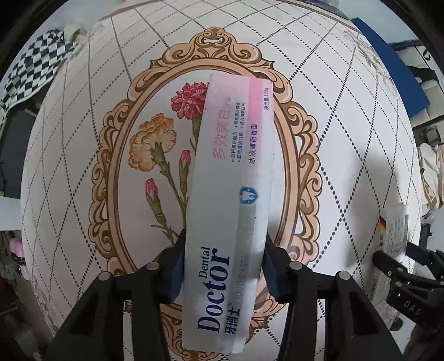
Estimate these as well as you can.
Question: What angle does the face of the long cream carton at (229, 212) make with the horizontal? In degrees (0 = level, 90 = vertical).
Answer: 3°

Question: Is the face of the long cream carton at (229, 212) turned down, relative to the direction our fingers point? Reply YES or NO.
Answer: NO

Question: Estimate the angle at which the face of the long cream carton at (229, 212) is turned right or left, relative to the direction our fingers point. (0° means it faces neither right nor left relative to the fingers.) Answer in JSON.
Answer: {"direction": "left", "degrees": 1}

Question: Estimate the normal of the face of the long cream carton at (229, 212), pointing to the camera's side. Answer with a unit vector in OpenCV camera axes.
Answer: (-0.02, -0.13, -0.99)

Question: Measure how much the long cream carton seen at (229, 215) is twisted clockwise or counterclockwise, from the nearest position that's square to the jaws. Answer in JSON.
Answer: {"direction": "clockwise", "degrees": 6}

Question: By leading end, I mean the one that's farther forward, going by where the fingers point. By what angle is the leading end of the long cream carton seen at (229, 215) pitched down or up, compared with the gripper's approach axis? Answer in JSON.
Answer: {"direction": "up", "degrees": 70}

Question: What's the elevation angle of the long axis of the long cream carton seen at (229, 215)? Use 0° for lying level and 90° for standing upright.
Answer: 1°

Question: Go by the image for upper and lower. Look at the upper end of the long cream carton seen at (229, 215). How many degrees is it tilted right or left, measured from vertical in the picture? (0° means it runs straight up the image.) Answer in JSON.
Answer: {"direction": "right", "degrees": 6}

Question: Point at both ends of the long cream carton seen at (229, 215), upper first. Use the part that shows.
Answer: (241, 73) and (212, 353)

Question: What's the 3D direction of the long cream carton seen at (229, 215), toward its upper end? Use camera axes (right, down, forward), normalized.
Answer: (0.10, -0.99, 0.12)

